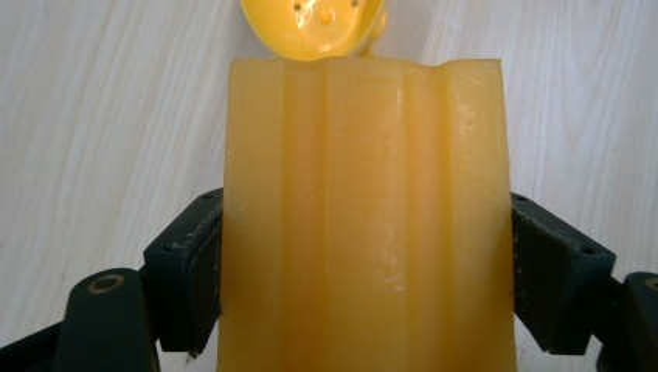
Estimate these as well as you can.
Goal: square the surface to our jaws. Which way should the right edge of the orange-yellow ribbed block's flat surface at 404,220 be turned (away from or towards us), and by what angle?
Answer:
turn it 4° towards us
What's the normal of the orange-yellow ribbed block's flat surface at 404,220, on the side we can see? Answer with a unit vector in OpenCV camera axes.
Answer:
[0.07, -0.04, -1.00]
